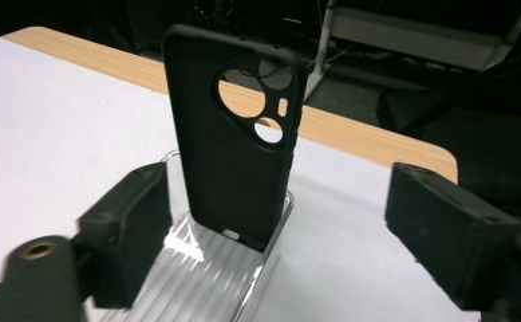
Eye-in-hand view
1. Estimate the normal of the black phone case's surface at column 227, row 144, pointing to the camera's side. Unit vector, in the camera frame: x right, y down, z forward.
[-0.35, 0.62, -0.70]
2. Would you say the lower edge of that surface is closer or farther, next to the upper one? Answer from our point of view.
farther
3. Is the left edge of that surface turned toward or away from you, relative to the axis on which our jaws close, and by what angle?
away from me by 22 degrees
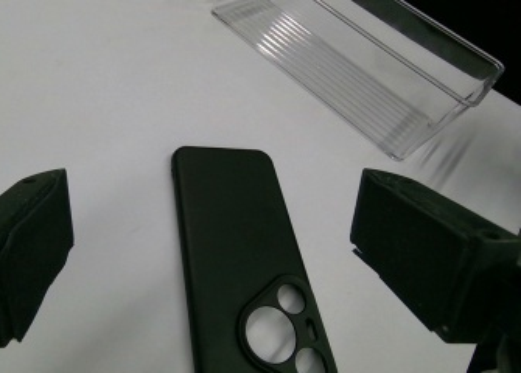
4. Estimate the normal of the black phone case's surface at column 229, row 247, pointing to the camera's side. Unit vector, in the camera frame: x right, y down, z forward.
[0.38, -0.55, -0.75]
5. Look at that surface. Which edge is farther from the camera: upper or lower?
the upper edge
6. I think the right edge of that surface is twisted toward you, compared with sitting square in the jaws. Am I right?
no
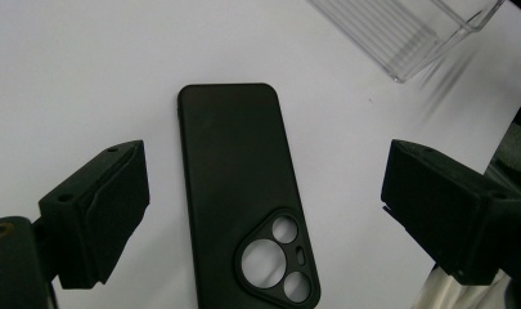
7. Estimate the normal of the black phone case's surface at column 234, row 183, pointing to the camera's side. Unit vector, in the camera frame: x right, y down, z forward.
[0.24, -0.34, -0.91]
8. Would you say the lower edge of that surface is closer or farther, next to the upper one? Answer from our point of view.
closer
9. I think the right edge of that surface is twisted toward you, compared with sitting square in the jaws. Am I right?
no
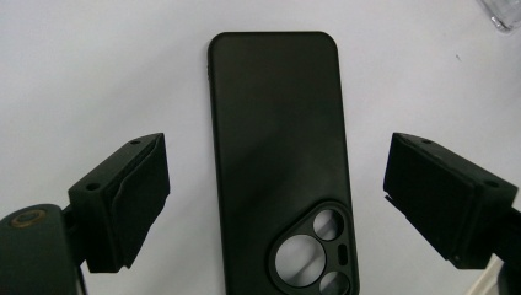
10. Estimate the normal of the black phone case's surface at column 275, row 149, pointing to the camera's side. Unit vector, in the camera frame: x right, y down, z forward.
[0.15, -0.04, -0.99]
